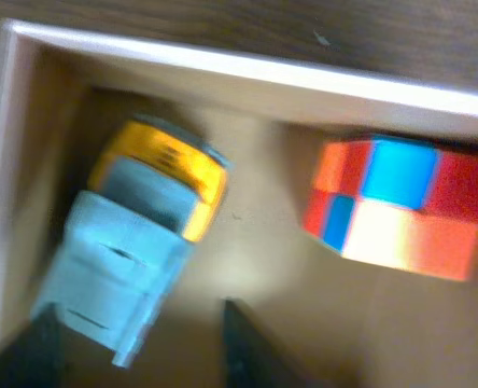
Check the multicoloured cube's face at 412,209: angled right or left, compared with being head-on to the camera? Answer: right
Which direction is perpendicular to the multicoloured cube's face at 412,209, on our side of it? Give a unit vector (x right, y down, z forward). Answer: (0.15, 0.11, -0.98)
